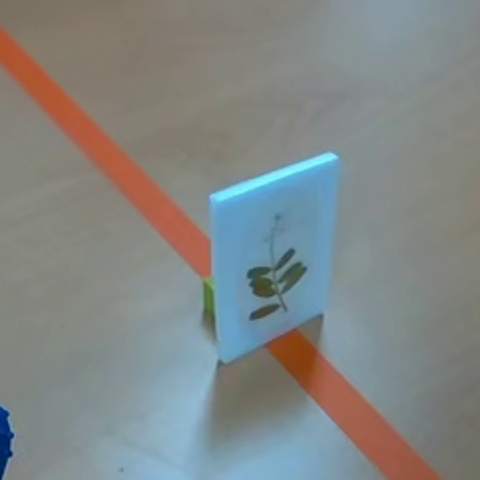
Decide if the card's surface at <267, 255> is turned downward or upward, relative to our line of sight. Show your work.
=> Normal (right, down, forward): [0.54, 0.55, -0.63]
Result: downward
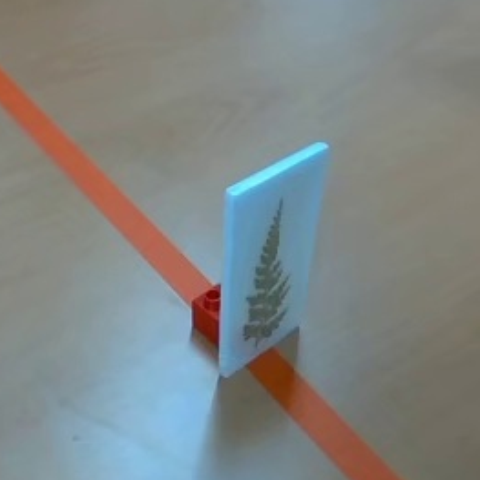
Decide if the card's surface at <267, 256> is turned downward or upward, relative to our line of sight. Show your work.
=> Normal (right, down, forward): [0.69, 0.48, -0.55]
Result: downward
